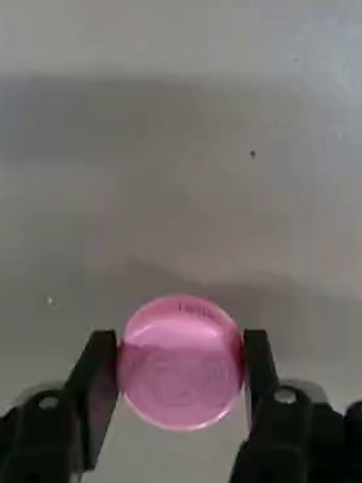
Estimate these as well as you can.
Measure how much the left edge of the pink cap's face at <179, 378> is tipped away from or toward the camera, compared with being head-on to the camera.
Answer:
4° away.
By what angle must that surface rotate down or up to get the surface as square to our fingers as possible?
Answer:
0°.
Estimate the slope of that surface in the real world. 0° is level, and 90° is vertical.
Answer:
4°.
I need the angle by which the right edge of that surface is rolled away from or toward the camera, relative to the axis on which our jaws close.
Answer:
0°.
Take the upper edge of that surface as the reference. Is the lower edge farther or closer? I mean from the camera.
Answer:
Farther.
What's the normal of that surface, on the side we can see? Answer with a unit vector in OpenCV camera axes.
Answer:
[-0.06, 0.24, -0.97]
